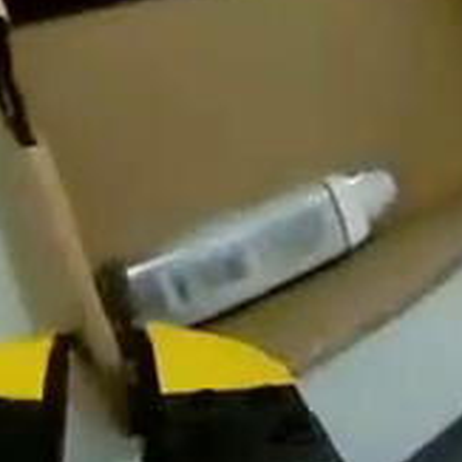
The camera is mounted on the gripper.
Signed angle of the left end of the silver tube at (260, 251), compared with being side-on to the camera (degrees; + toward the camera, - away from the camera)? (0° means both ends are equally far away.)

31

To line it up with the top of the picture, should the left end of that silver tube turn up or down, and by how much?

Turn it 25° up.

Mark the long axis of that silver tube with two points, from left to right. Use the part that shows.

(121, 312) and (395, 182)

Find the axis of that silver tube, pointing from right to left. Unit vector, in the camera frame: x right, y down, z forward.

(-0.82, 0.35, -0.46)

